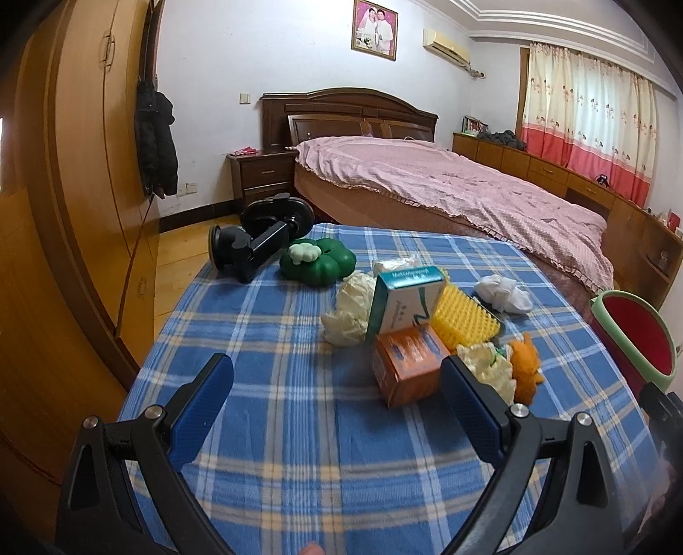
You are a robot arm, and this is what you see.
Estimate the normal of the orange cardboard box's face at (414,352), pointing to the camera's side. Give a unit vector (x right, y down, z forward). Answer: (0.03, -0.82, -0.57)
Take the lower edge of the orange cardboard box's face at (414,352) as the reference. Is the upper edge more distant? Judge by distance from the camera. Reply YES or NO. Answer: YES
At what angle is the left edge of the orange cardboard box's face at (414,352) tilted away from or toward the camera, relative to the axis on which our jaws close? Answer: 1° toward the camera
